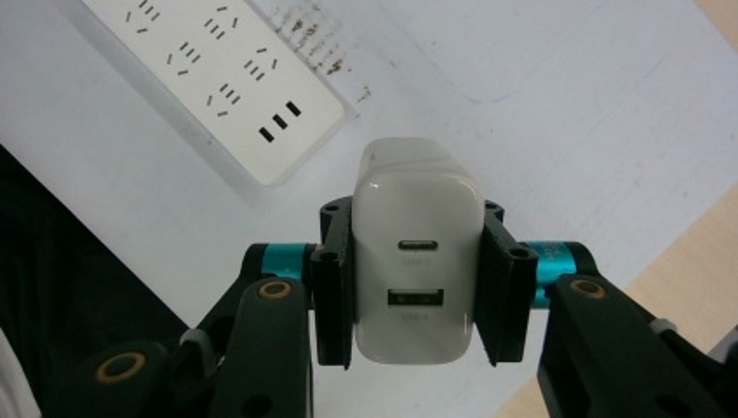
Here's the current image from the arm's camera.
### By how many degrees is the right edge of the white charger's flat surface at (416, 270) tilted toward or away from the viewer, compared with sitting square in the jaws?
0 degrees.

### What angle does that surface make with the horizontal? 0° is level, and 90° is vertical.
10 degrees.

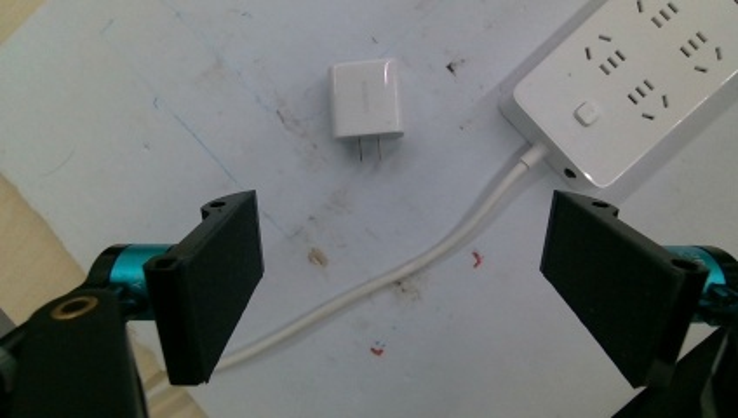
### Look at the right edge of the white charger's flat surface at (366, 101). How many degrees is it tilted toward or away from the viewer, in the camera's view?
Toward by 5 degrees.

